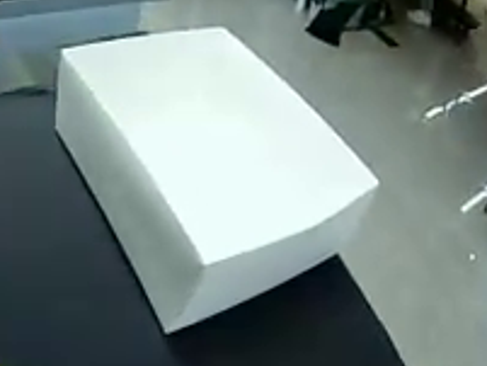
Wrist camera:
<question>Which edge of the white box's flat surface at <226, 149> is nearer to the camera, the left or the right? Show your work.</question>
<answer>Normal (right, down, forward): x=0.33, y=-0.69, z=-0.64
Result: Left.</answer>
